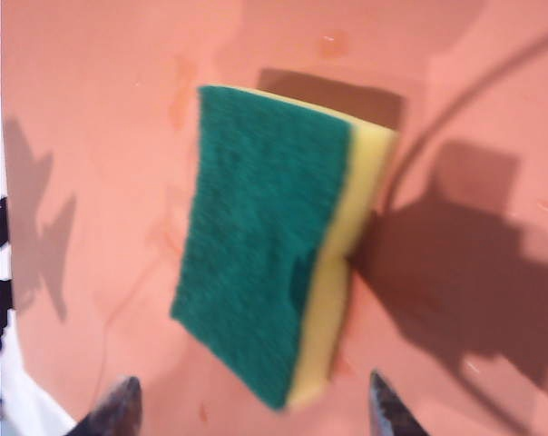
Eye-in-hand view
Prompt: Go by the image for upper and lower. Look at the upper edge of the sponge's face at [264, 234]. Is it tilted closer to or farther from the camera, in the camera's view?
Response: closer to the camera

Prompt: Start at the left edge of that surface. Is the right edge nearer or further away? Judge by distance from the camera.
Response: nearer

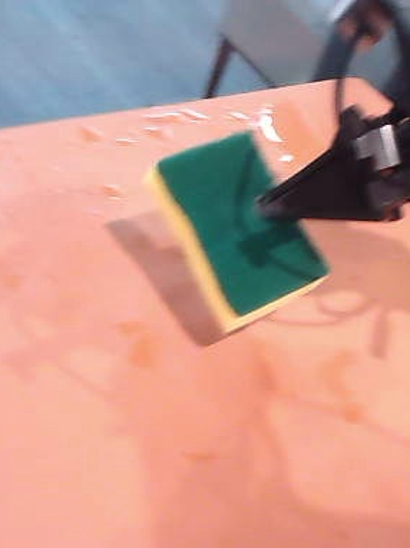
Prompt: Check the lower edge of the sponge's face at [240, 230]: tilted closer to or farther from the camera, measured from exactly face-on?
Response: closer to the camera

